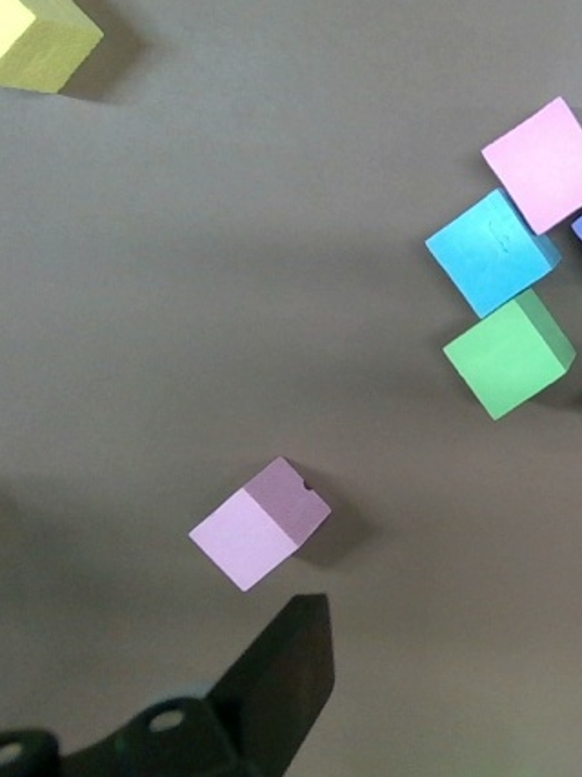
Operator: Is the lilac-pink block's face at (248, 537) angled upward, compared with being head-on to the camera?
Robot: nope
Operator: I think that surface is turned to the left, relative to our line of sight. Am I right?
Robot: yep
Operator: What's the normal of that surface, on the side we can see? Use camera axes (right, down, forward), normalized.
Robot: [-0.45, 0.28, -0.85]
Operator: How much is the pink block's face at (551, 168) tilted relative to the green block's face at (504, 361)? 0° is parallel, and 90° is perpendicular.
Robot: 2°
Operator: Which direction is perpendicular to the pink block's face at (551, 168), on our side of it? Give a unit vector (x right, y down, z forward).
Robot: [-0.45, 0.30, -0.84]
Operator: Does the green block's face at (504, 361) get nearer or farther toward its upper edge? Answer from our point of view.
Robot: nearer
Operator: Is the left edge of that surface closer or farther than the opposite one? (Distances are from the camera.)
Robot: farther
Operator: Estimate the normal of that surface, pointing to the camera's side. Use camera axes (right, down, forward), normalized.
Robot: [-0.45, 0.26, -0.85]
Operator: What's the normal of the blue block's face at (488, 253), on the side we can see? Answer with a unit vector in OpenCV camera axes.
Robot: [-0.45, 0.28, -0.85]
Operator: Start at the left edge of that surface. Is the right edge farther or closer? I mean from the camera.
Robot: closer
